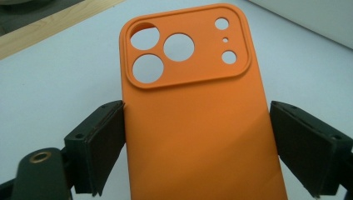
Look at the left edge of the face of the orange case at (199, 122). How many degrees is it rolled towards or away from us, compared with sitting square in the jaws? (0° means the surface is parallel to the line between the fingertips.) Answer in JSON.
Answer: {"direction": "away", "degrees": 3}
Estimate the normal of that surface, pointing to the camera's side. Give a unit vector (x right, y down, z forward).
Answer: (-0.05, -0.10, -0.99)
